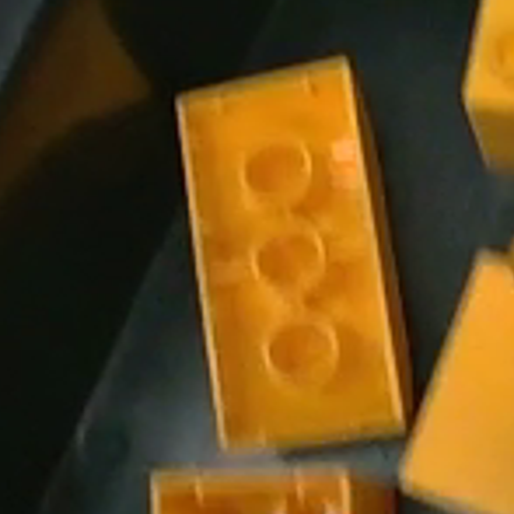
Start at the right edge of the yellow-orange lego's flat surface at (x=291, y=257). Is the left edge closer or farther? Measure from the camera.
Farther.
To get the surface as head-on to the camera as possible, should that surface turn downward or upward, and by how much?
Turn it downward by 13°.
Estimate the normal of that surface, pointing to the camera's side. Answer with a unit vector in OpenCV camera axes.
(-0.22, -0.22, -0.95)
